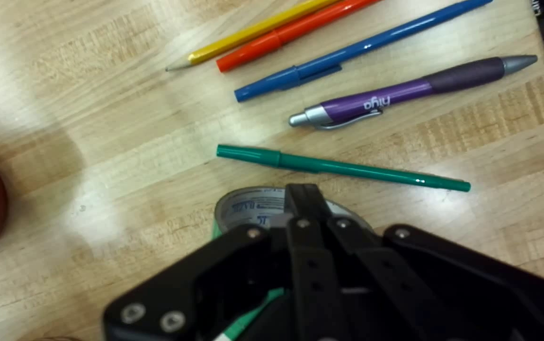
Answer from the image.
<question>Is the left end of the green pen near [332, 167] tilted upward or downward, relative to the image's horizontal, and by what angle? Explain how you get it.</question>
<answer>Ends: left [216, 150]; right [470, 187]
Result: 8° up</answer>
